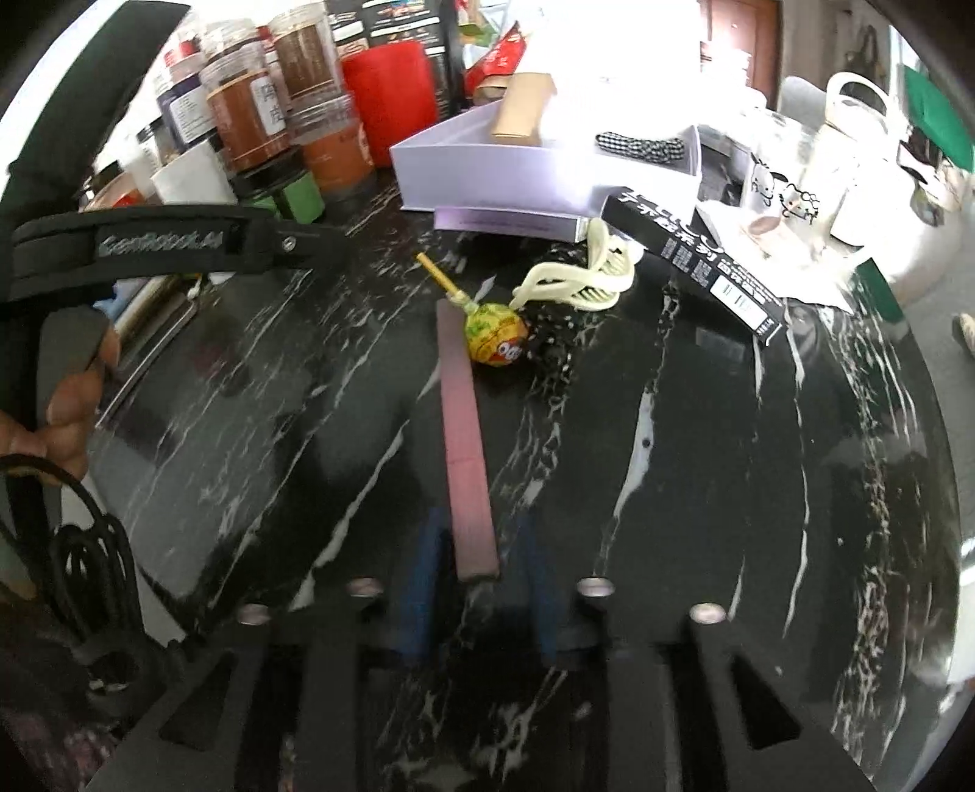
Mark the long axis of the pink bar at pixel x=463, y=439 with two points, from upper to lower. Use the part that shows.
x=450, y=298 and x=477, y=579
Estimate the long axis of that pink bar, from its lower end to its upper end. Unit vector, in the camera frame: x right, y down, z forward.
[-0.12, -0.81, 0.57]
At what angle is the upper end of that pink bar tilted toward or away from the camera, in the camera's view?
34° away.
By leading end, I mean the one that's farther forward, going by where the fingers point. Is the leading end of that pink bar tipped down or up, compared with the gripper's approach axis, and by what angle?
43° up.
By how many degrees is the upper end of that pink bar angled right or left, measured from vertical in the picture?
6° left.
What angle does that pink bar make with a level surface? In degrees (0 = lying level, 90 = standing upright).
1°.
